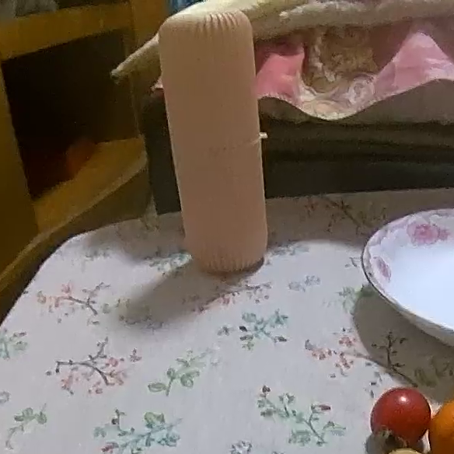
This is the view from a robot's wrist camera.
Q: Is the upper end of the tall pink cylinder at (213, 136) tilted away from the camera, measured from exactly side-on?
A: no
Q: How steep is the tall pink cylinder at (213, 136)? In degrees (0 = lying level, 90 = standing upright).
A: 89 degrees
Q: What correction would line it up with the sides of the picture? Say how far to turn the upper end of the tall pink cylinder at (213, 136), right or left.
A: turn it 7 degrees right
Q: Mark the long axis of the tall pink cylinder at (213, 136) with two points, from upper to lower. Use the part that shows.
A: (199, 4) and (230, 272)
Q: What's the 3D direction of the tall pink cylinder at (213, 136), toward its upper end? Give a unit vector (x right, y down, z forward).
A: [-0.12, -0.91, -0.39]
